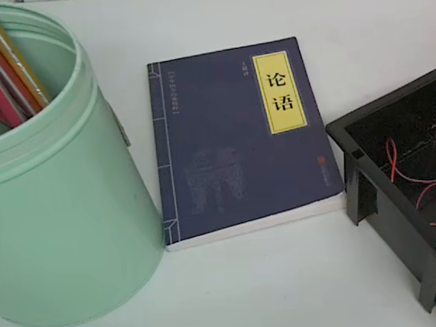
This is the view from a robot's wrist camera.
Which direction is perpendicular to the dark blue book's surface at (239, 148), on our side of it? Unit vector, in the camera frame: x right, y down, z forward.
x=-0.21, y=-0.62, z=-0.76
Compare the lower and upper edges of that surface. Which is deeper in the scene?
upper
